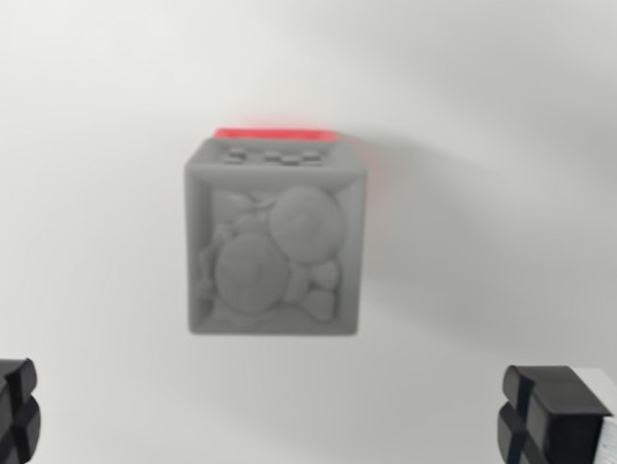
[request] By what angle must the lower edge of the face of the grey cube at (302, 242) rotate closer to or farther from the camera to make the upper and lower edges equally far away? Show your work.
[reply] Normal (right, down, forward): x=0.02, y=0.24, z=-0.97
Result: Turn it 15° closer to the camera
